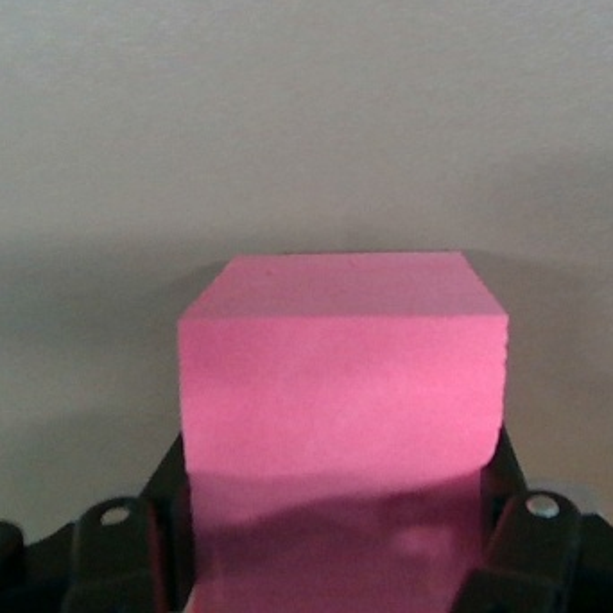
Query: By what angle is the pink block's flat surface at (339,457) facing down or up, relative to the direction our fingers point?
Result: 2 degrees down
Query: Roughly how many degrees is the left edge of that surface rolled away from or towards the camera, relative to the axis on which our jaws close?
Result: 1 degree towards
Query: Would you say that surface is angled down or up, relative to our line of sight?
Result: down
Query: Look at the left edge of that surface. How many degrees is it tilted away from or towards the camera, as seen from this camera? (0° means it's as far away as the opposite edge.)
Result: 3 degrees away
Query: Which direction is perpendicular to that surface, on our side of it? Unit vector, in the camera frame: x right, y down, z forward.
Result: x=-0.09, y=0.32, z=-0.94
